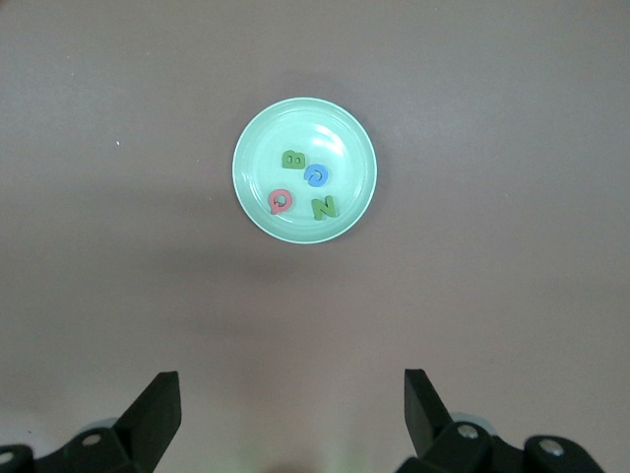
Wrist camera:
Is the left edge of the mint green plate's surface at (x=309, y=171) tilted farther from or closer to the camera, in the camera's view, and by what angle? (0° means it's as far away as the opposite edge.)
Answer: Farther by 4 deg
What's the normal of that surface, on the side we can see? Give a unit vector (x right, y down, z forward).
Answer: (-0.06, 0.20, -0.98)
